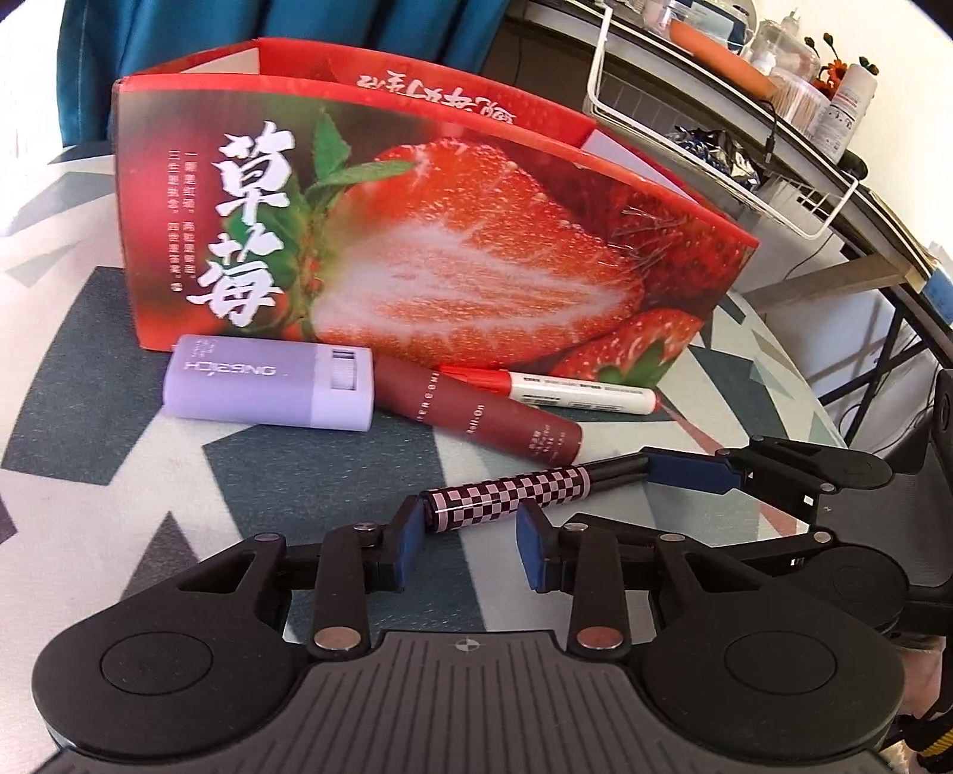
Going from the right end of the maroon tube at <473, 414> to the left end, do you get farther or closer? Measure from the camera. closer
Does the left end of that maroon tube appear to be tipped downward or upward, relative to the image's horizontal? up
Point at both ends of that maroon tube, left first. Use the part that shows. <366, 373> and <580, 454>
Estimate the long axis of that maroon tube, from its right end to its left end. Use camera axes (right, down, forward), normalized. (-0.93, -0.36, -0.12)
